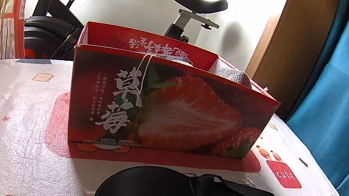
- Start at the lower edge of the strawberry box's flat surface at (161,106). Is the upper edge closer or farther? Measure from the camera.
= Closer
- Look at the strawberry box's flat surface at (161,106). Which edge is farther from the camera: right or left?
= Right
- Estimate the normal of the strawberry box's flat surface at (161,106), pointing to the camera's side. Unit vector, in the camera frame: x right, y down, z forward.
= [0.29, 0.47, -0.83]
